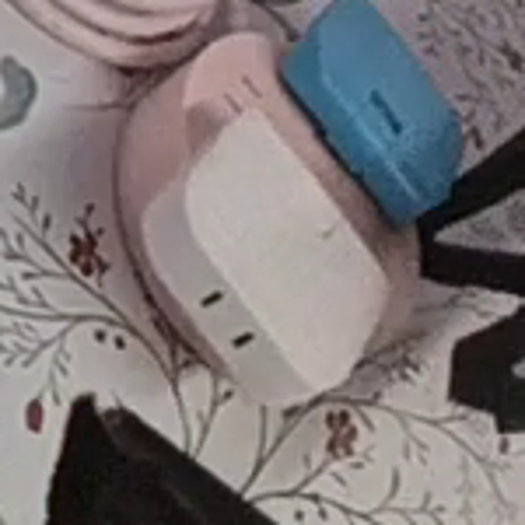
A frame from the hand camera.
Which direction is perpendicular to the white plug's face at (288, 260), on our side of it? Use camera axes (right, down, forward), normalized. (0.75, -0.21, -0.63)
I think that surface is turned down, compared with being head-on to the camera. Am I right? No
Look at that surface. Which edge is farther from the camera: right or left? The right edge
